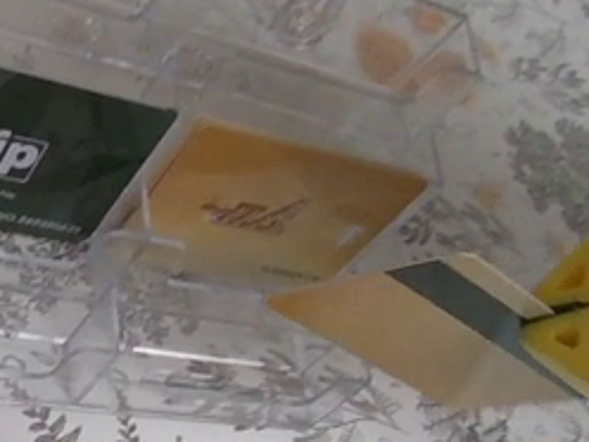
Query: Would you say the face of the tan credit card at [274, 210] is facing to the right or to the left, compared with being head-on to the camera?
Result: right
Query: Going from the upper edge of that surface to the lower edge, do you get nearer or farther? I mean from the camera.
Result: farther
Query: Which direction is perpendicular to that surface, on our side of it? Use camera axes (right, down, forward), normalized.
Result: (0.33, 0.74, -0.59)
